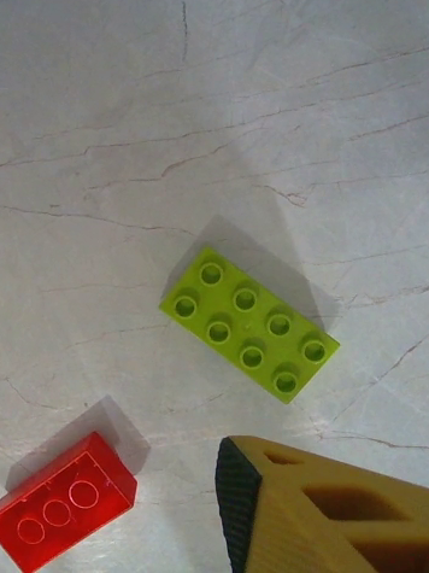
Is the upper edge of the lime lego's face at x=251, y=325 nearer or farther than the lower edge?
Nearer
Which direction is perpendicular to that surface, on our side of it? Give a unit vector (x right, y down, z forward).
(0.05, 0.15, -0.99)
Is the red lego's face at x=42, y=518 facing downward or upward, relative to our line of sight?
Down
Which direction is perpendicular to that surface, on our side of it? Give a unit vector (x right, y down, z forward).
(0.07, 0.14, -0.99)
